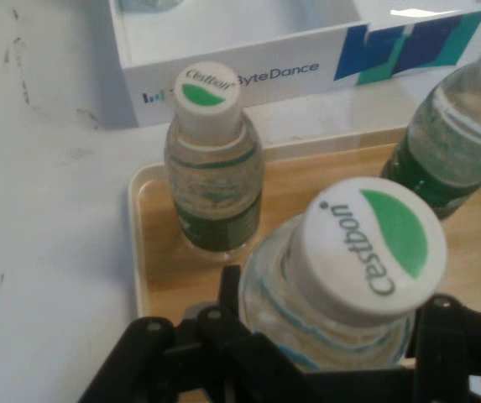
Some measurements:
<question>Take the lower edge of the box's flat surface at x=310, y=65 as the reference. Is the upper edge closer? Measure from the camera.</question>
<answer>yes</answer>
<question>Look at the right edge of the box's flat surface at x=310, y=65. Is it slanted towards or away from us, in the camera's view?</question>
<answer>away</answer>
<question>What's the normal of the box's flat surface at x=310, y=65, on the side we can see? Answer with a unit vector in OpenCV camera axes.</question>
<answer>(0.23, 0.88, -0.42)</answer>
